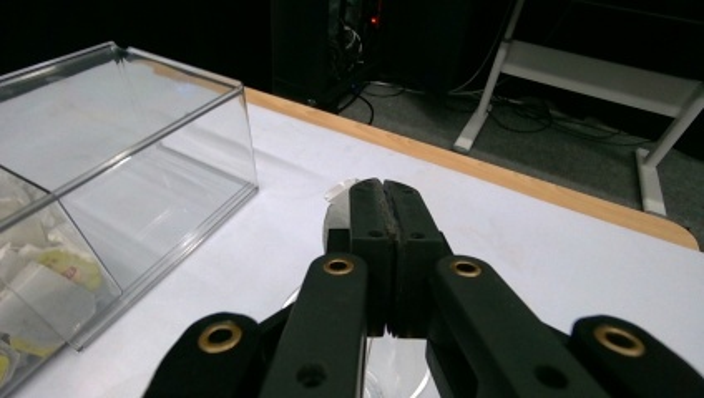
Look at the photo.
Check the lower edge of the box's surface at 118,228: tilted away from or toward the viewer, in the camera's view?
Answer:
away
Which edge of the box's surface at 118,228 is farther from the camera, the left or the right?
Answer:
right
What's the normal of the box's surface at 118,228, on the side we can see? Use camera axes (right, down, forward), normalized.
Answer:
(0.88, 0.37, -0.28)
